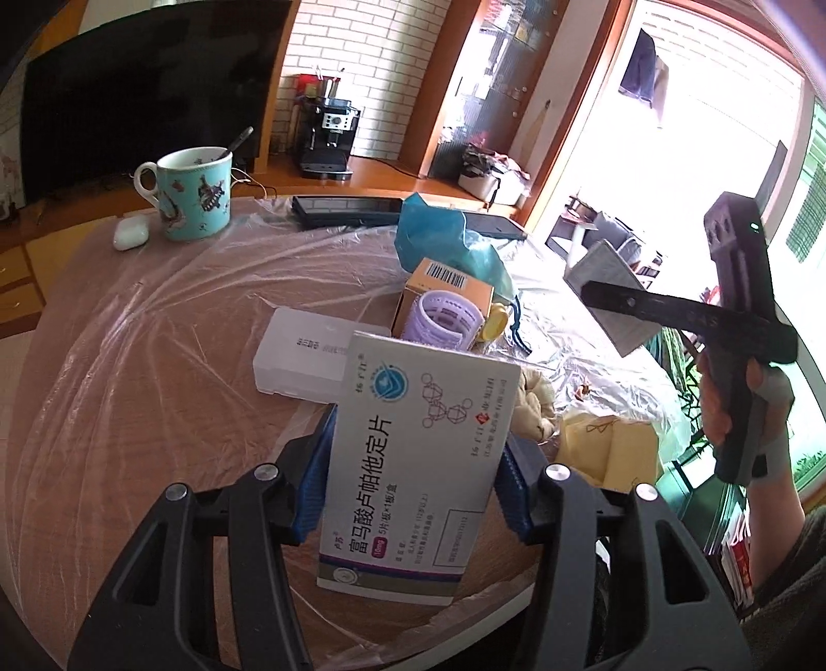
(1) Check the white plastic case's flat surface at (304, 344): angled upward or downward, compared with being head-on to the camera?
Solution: Up.
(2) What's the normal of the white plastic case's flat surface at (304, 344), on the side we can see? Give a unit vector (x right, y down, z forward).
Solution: (0.28, -0.66, -0.70)
